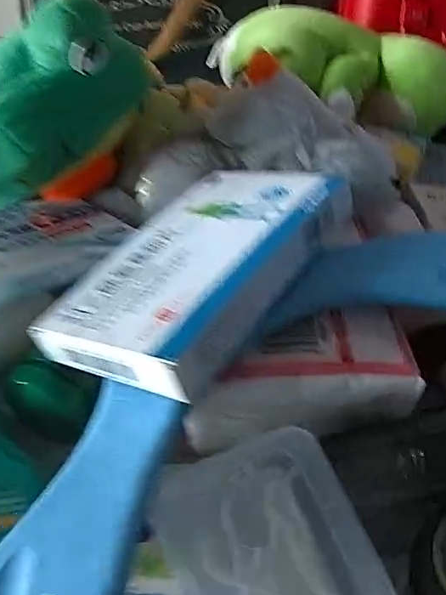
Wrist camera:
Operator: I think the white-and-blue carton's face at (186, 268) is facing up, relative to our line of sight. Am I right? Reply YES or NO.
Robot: YES
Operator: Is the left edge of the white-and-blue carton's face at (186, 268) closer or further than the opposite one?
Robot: further
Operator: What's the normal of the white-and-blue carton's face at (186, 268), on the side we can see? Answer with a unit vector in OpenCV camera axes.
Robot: [-0.19, -0.78, -0.60]
